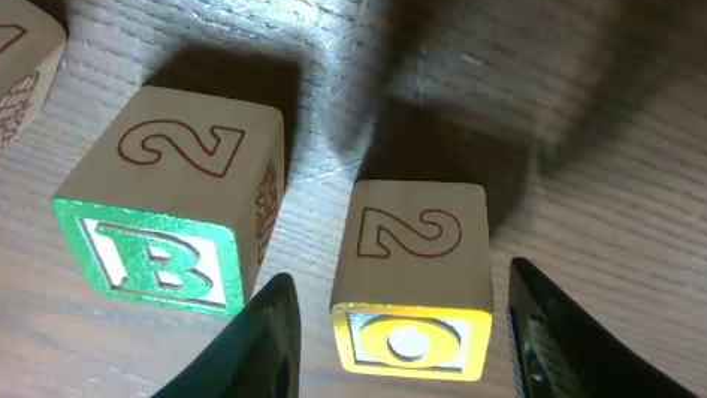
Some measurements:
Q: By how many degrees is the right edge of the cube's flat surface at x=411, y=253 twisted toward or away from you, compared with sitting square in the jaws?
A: 0°
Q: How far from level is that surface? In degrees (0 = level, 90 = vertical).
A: 88°
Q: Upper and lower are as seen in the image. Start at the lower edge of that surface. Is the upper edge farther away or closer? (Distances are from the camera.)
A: Farther away
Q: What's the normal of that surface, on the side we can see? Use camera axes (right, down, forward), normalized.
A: x=-0.05, y=-0.69, z=-0.73
